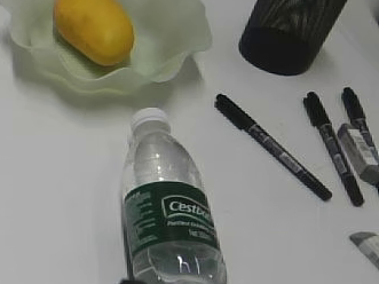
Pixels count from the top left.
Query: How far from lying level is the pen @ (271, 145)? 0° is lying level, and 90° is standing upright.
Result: 0°.
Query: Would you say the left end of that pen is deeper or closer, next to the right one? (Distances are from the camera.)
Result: Deeper.
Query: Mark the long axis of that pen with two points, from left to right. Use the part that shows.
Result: (216, 97) and (329, 198)
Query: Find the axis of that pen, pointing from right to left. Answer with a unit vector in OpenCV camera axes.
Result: (-0.61, -0.65, 0.46)
